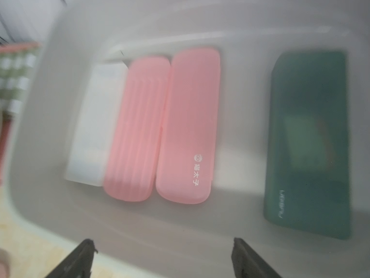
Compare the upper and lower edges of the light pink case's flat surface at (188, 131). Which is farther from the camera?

upper

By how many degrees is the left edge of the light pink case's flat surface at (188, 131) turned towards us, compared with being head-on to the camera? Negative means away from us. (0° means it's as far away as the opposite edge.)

-6

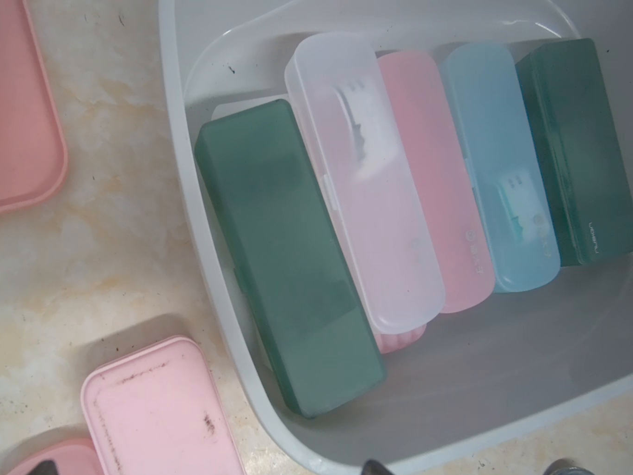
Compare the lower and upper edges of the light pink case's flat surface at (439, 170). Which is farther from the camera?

upper

